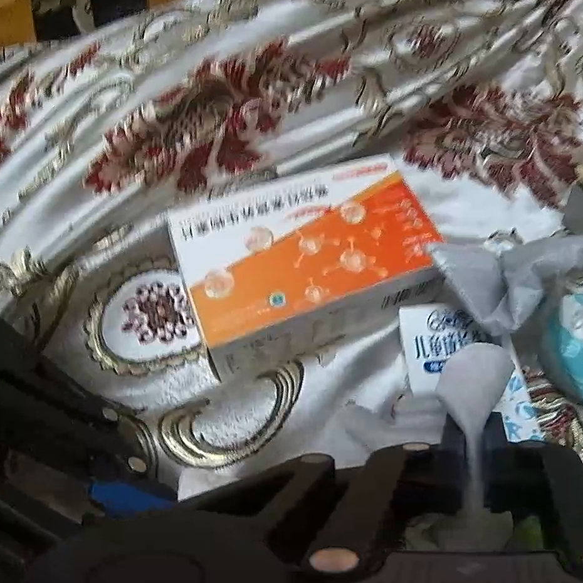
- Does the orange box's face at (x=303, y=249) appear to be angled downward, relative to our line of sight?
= No.
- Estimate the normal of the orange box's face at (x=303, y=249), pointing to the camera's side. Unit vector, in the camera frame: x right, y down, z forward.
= (0.00, -0.52, -0.86)
